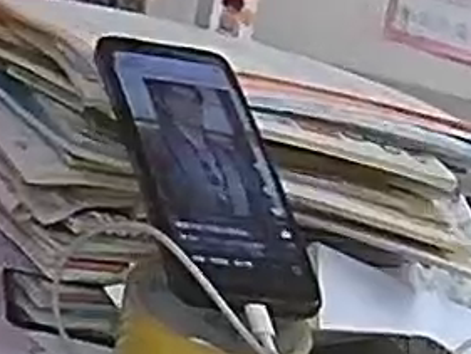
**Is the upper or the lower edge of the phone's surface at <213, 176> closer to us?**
the lower edge

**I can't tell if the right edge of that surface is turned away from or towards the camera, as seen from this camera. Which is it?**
away from the camera

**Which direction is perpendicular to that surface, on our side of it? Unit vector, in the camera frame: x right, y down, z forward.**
(0.39, -0.67, -0.63)

